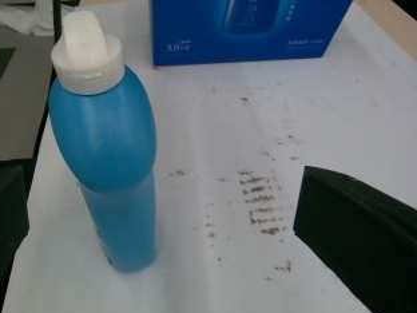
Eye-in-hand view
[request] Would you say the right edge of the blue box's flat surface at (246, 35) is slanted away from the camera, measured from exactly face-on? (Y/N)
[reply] Y
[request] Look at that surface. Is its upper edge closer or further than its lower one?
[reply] closer
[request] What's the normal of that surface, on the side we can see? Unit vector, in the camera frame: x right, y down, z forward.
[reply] [0.16, 0.78, -0.60]
